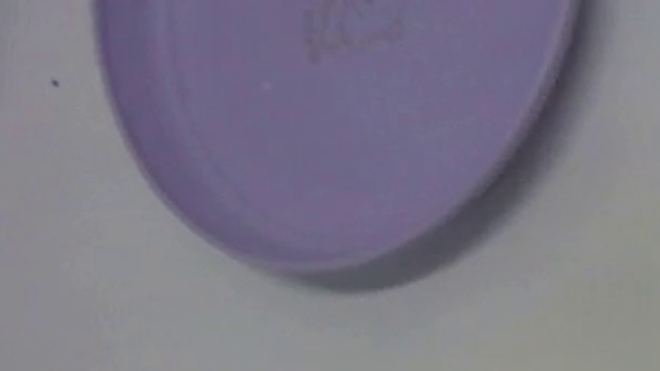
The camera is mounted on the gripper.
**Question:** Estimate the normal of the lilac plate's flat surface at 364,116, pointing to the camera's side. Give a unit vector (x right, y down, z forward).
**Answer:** [-0.66, -0.25, -0.71]

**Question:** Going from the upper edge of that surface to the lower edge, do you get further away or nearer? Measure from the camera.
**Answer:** nearer

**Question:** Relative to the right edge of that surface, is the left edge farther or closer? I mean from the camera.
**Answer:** farther

